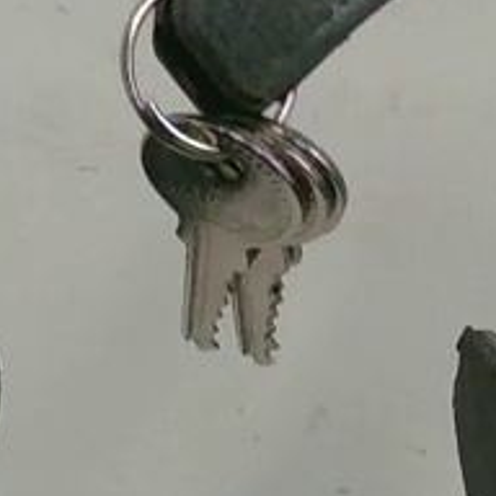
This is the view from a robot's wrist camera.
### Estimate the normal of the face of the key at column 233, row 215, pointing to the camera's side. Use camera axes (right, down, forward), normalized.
[-0.25, 0.61, -0.75]

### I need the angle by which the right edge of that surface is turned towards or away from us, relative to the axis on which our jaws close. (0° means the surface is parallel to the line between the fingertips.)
15° towards

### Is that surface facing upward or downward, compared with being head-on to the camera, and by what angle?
37° down

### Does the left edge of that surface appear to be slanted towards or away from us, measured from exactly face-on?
away

